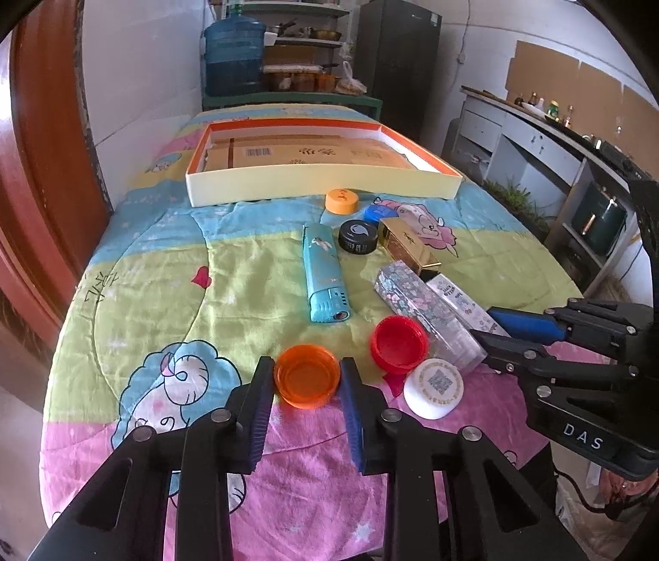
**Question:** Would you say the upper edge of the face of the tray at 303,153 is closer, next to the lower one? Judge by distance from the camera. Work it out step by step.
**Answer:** Normal (right, down, forward): [0.13, -0.72, -0.68]
Result: No.

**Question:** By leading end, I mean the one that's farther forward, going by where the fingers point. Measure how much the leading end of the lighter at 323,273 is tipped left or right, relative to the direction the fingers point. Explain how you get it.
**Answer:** Ends: upper 314,223; lower 331,323
Axis, lower to upper (right, down, forward): [-0.14, -0.74, 0.66]
Fingers: [-0.09, -0.21, 0.97]
Result: Left by 6 deg.

